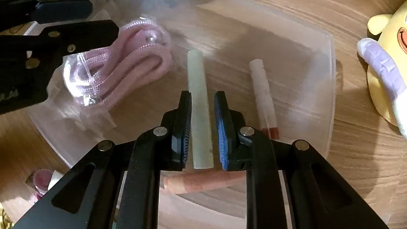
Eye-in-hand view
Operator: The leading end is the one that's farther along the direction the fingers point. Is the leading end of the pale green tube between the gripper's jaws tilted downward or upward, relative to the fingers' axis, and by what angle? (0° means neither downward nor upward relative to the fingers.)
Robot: 39 degrees upward
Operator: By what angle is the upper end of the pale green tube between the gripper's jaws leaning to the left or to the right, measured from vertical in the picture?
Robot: 5 degrees to the left
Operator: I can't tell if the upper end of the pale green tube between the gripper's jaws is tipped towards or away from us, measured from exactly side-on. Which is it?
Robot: away from us
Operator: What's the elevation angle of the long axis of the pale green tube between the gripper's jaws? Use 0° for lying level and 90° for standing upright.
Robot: 1 degree
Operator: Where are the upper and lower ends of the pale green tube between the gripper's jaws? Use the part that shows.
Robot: column 194, row 49 and column 205, row 168
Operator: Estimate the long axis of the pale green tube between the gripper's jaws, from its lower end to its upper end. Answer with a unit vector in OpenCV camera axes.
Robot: (-0.09, -0.95, 0.28)
